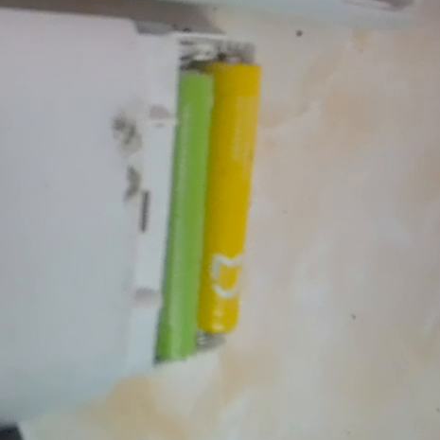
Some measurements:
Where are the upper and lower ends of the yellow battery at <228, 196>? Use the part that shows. <237, 64> and <218, 334>
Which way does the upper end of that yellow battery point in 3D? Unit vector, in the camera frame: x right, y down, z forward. (0.10, -0.98, -0.17)
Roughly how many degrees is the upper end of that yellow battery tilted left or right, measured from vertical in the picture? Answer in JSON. {"direction": "right", "degrees": 4}
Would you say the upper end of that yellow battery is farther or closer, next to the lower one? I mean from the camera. Closer.
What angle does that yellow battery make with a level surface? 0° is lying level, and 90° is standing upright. 4 degrees.
